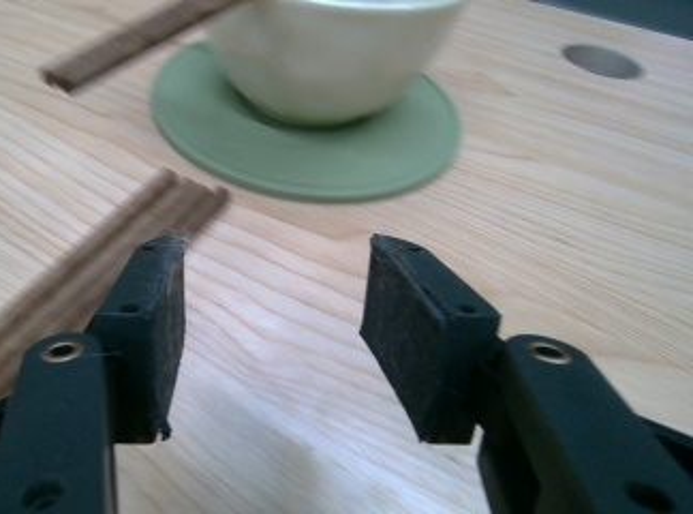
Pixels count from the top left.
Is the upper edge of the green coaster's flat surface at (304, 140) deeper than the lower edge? Yes.
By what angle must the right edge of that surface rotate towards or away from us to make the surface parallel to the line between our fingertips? Turn it 3 degrees towards us.
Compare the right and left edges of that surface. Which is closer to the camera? The left edge.
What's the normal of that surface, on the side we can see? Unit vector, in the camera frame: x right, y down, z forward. [0.23, -0.65, -0.72]
